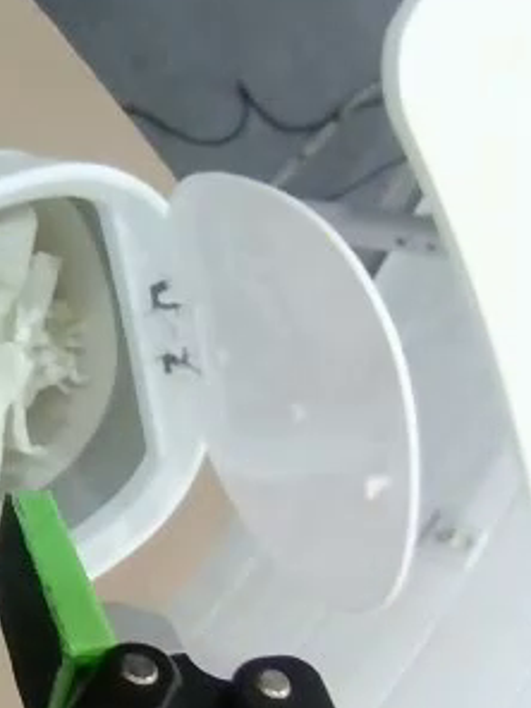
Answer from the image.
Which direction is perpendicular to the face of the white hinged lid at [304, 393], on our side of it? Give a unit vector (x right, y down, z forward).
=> [-0.86, 0.29, -0.41]
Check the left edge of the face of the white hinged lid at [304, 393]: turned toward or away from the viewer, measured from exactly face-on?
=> away
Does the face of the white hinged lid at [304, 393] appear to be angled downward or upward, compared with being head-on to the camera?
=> down
